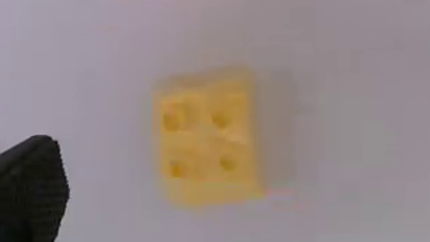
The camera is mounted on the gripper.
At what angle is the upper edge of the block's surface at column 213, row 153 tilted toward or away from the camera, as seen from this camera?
24° toward

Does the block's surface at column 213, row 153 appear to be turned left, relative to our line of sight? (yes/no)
yes

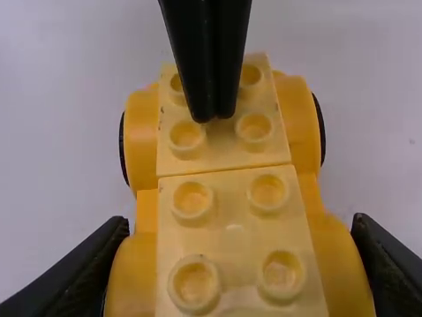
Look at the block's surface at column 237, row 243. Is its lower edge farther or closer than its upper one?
closer

